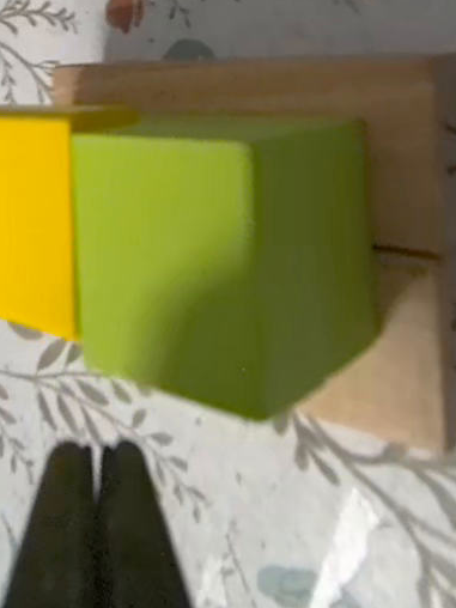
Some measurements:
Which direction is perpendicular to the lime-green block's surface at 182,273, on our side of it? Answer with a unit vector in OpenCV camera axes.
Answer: x=-0.58, y=0.24, z=-0.78
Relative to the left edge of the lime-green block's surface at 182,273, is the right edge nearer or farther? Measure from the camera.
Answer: nearer
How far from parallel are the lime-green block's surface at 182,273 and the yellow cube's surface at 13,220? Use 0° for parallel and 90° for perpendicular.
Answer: 1°
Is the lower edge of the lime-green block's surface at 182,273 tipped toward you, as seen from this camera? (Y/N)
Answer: N
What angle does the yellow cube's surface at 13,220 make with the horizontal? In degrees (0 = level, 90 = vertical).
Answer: 1°
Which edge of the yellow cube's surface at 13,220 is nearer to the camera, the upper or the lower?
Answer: upper
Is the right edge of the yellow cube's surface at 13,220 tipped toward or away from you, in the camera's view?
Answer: toward
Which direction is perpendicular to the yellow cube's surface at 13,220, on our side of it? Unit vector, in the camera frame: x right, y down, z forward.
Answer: x=-0.59, y=0.23, z=-0.78
